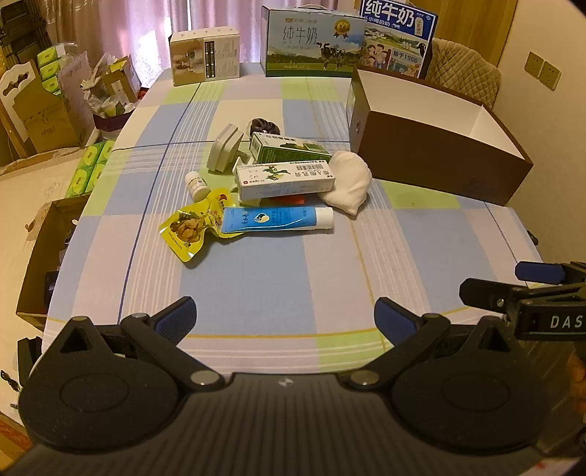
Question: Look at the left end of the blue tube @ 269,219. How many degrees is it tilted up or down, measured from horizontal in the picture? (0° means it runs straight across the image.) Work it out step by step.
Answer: Ends: left 221,220; right 317,218
Result: Down by 1°

